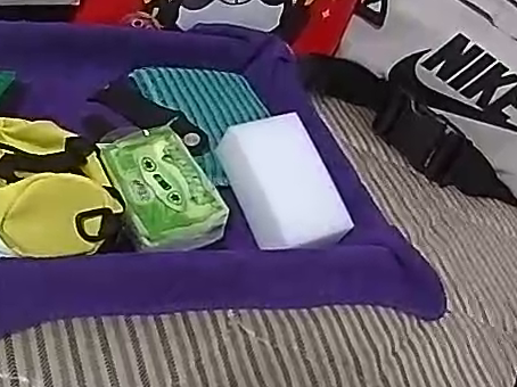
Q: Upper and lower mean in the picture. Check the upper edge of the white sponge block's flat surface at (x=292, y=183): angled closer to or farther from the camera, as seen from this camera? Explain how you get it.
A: Normal (right, down, forward): [0.34, -0.47, -0.82]
Result: Farther from the camera
